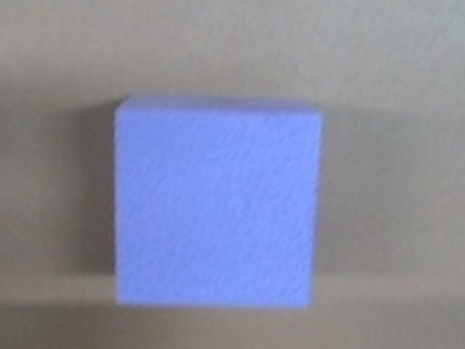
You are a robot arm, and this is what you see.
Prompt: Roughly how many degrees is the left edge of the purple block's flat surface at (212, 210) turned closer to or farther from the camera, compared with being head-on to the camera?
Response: 3 degrees farther

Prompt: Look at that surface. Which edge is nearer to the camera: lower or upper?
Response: upper

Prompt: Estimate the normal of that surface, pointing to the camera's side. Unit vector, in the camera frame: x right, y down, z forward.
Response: [-0.02, 0.18, -0.98]

